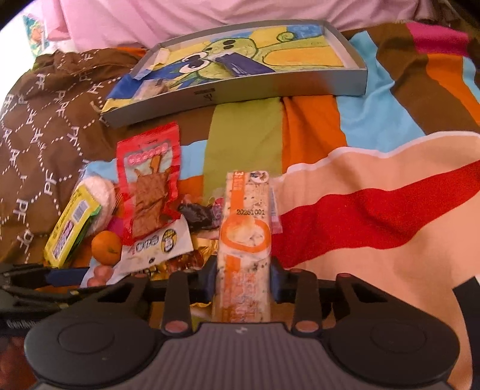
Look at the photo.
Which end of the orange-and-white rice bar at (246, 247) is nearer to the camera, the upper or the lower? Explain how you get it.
Ends: upper (251, 170); lower (240, 323)
Axis, lower to upper (right, down, forward): x=0.08, y=-0.86, z=0.51
Result: the lower end
